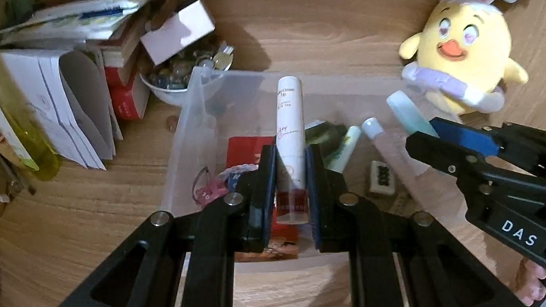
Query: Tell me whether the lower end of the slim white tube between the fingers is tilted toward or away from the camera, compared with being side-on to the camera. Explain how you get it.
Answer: Ends: lower column 291, row 223; upper column 290, row 76
Axis, upper to lower (right, down, forward): x=-0.03, y=0.92, z=-0.39
Result: toward
